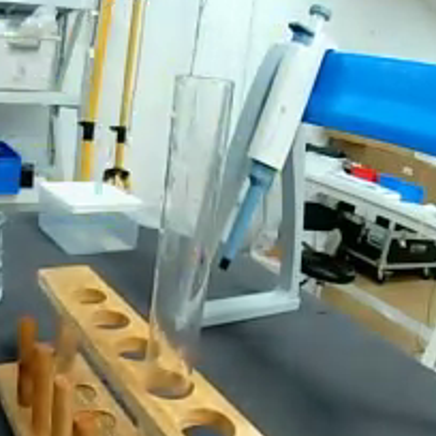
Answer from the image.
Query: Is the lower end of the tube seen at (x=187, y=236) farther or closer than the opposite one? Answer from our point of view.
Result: farther
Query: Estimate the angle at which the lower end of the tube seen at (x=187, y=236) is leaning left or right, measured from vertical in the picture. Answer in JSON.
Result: {"direction": "left", "degrees": 6}
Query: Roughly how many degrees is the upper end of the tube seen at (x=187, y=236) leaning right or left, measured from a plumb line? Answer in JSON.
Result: {"direction": "left", "degrees": 2}
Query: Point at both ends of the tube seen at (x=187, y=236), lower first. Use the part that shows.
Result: (x=167, y=396) and (x=202, y=77)
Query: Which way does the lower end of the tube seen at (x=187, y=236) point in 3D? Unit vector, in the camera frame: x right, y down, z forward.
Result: (-0.13, 0.95, 0.27)
